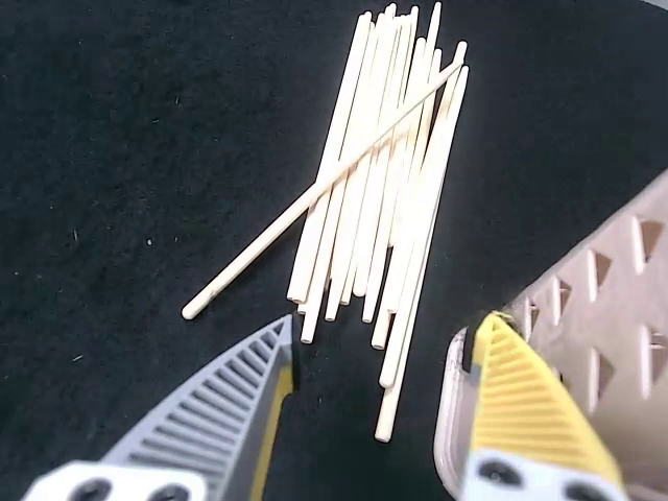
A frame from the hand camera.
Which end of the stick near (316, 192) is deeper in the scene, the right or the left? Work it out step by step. Ends: right (458, 61); left (181, 315)
Axis, left to right (right, down, forward): [0.65, -0.66, 0.38]
Result: The right end
